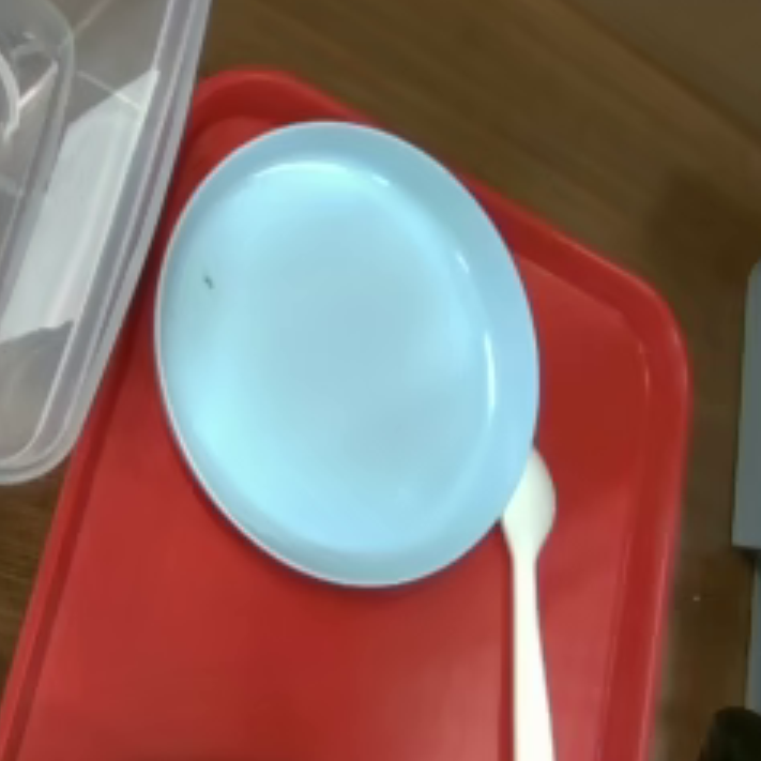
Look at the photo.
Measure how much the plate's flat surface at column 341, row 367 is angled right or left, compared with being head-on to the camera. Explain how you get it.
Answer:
Normal (right, down, forward): x=0.60, y=-0.15, z=-0.78
Result: right by 36 degrees
